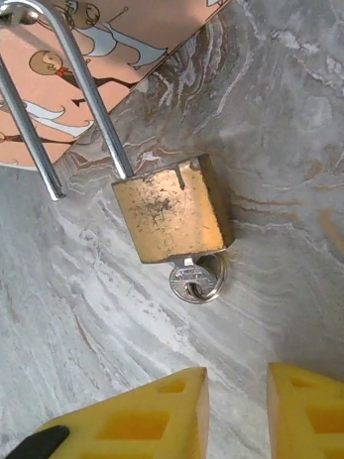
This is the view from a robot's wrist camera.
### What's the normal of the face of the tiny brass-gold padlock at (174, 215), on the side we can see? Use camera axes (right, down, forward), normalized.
[-0.53, 0.31, -0.79]

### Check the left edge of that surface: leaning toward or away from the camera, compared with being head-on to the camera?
away

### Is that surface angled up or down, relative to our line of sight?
down

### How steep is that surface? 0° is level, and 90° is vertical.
28°

